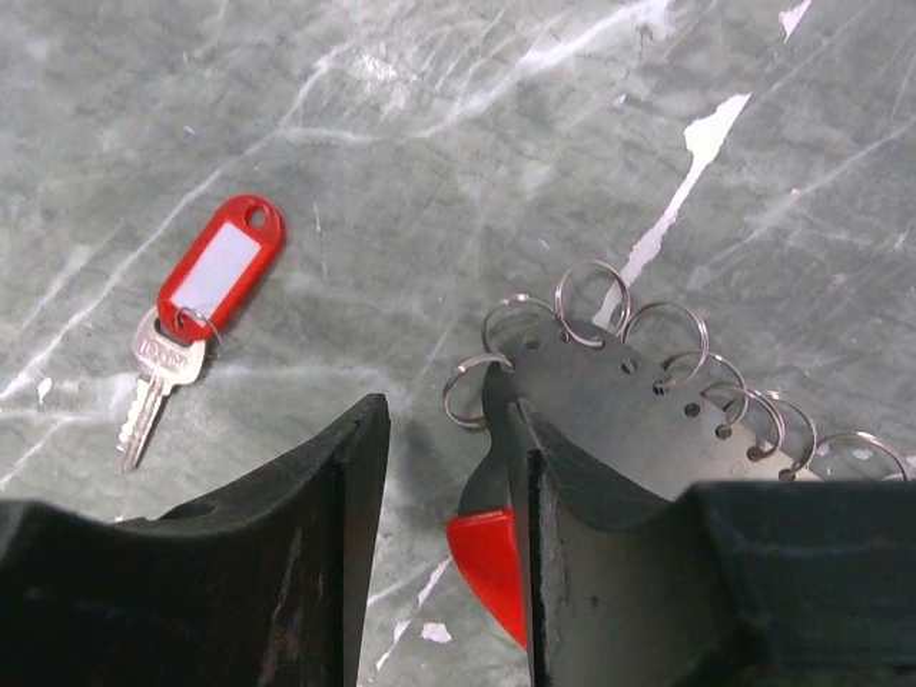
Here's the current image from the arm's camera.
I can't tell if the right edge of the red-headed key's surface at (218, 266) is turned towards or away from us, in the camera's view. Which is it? towards us
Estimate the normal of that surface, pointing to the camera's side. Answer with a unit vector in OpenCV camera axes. (-0.09, -0.01, -1.00)
